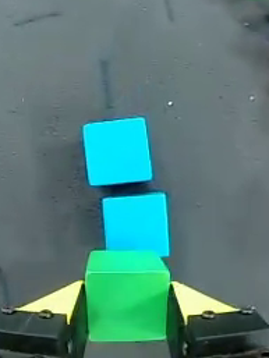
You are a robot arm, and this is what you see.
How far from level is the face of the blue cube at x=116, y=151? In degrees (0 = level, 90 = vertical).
1°
